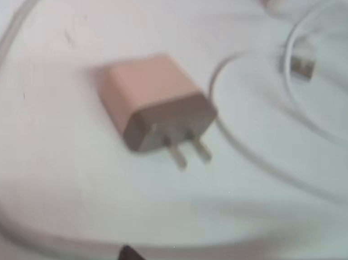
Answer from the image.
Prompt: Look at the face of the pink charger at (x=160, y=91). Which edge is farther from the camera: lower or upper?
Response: the upper edge

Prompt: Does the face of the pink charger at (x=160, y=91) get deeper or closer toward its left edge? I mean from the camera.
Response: closer

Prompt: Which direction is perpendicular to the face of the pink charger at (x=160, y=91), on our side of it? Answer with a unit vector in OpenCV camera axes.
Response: x=0.33, y=-0.57, z=-0.75

